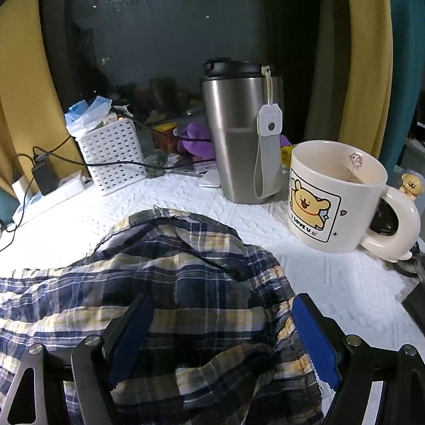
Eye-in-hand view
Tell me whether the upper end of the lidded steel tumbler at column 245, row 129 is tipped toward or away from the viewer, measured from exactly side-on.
Toward the viewer
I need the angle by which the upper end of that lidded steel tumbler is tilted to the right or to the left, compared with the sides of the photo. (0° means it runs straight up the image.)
To the left by 9°
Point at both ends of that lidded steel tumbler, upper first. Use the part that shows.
column 232, row 55 and column 255, row 205
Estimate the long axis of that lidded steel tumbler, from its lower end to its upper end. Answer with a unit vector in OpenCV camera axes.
(-0.21, -0.80, -0.56)
